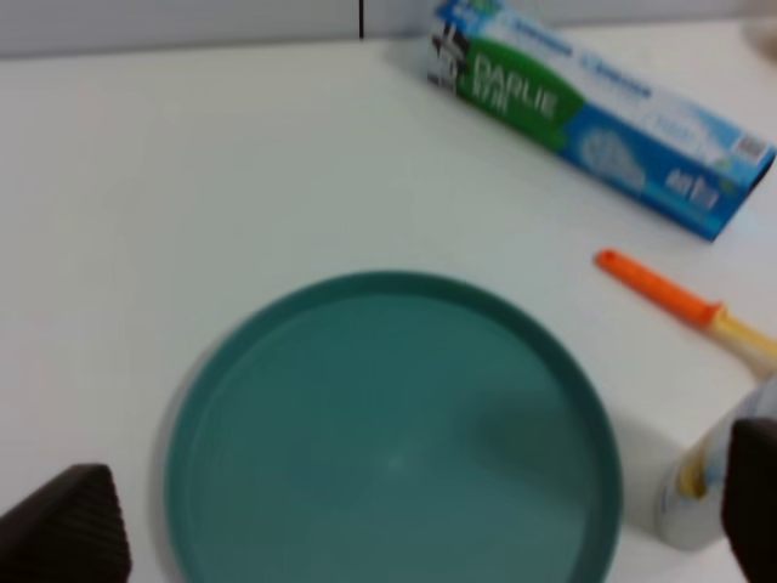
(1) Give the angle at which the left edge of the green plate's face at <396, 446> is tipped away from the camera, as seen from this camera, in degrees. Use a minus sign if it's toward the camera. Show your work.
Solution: Normal (right, down, forward): (0.04, -0.58, -0.81)
Result: -3
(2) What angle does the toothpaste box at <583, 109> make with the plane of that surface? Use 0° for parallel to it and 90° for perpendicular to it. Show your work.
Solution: Ends: right <748, 198>; left <429, 25>
Axis, left to right (right, down, forward): (0.75, 0.55, -0.36)
Other normal: (0.04, -0.58, -0.81)
Result: 0 degrees
